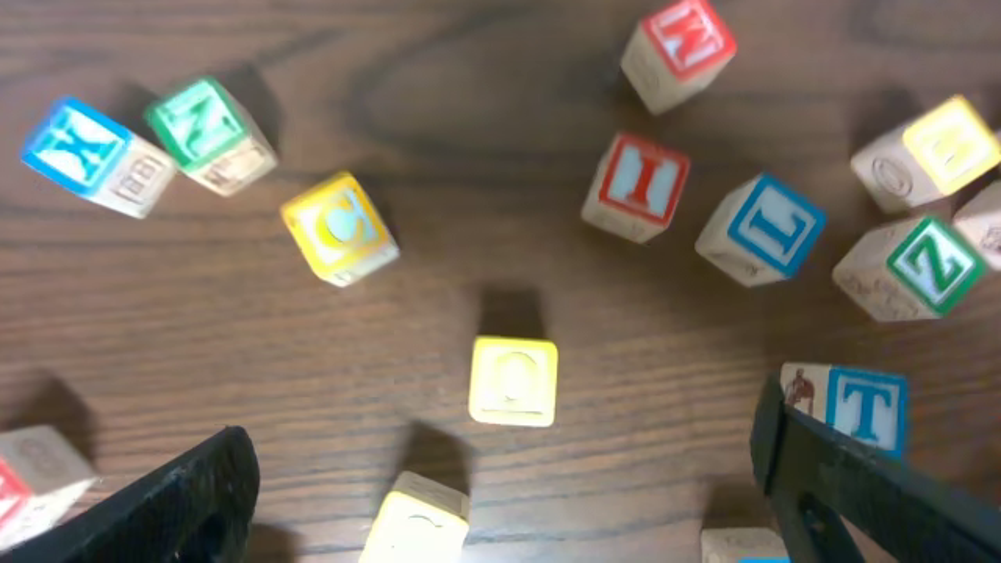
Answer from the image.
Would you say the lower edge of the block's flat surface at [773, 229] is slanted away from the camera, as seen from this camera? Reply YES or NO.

NO

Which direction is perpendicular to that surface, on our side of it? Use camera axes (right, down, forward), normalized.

x=0.04, y=-0.12, z=-0.99

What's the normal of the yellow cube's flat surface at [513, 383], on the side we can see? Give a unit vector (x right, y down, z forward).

x=0.01, y=-0.06, z=-1.00

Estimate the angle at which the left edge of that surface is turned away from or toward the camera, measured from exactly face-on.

toward the camera by 2 degrees

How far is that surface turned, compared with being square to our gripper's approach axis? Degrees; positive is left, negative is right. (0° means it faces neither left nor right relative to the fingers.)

-1

